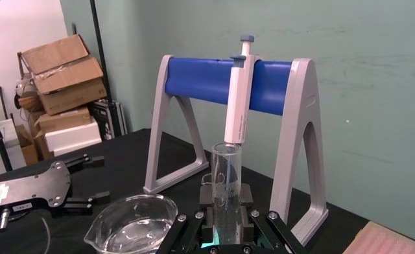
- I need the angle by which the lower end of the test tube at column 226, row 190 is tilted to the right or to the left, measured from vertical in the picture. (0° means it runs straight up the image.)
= Right by 2°.
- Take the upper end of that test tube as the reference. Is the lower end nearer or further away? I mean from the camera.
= Further away.
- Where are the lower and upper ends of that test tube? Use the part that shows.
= column 228, row 244 and column 225, row 142
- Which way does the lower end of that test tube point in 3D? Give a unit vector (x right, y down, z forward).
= x=0.04, y=0.99, z=0.14
